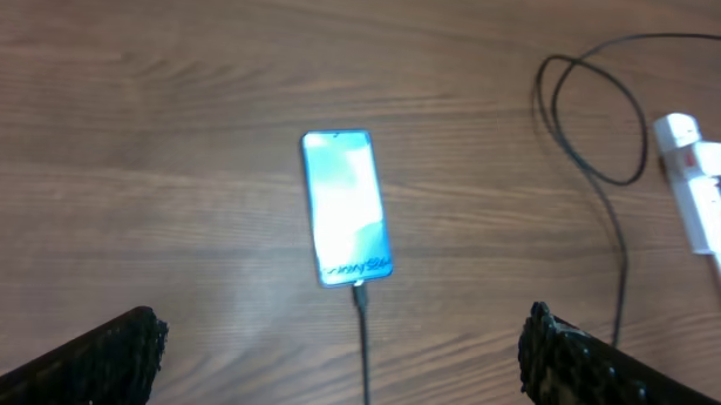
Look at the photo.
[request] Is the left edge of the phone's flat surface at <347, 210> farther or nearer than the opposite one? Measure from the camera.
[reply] nearer
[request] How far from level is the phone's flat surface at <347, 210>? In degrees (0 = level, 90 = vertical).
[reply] 1°
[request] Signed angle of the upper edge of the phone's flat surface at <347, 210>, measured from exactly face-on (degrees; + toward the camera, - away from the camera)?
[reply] -14
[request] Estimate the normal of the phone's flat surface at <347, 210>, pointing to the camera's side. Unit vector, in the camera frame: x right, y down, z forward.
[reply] [0.30, -0.25, -0.92]
